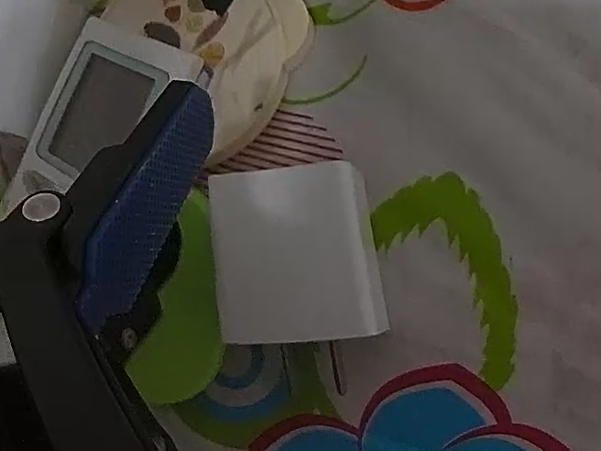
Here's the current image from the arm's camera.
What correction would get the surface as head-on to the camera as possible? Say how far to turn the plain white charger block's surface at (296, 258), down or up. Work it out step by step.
Normal (right, down, forward): (-0.29, -0.13, -0.95)
Result: Turn it 4° down.
